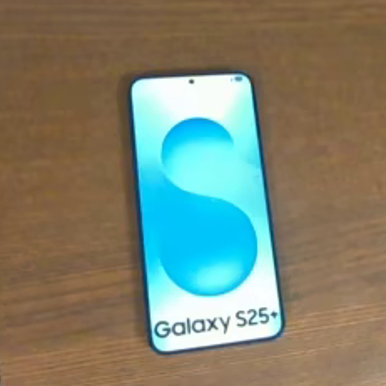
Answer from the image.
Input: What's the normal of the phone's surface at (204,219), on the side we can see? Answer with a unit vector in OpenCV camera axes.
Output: (0.06, -0.18, -0.98)
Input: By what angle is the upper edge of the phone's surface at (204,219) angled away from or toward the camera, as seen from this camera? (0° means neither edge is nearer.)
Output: Away by 8 deg
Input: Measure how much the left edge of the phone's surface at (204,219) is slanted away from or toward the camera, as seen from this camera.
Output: Toward by 5 deg
